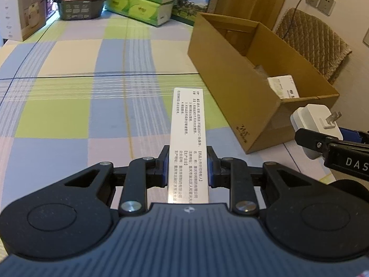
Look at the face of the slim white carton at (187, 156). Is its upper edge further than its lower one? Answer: yes
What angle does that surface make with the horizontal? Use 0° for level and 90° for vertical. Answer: 15 degrees
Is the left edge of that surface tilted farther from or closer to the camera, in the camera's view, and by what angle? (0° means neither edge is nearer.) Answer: 0 degrees
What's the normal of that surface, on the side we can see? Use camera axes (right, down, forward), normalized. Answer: x=-0.01, y=-0.49, z=-0.87
